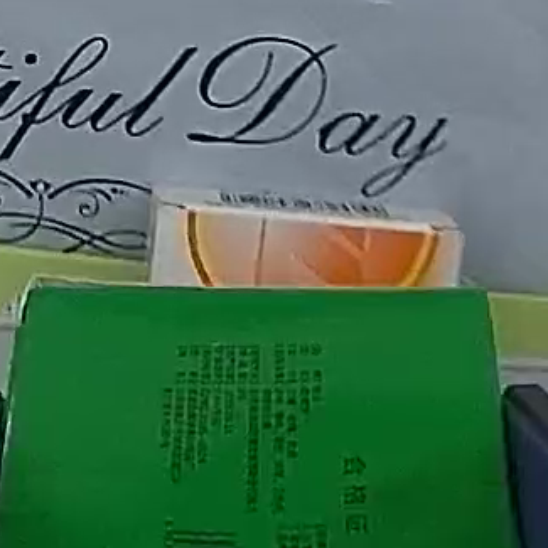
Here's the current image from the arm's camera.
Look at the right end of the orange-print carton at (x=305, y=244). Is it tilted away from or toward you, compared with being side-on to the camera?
away
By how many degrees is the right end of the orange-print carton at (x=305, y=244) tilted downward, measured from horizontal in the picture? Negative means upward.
4
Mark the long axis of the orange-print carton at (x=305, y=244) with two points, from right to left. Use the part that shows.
(x=460, y=253) and (x=150, y=234)
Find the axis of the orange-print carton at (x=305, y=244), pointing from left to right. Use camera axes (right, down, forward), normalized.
[0.99, 0.06, 0.16]
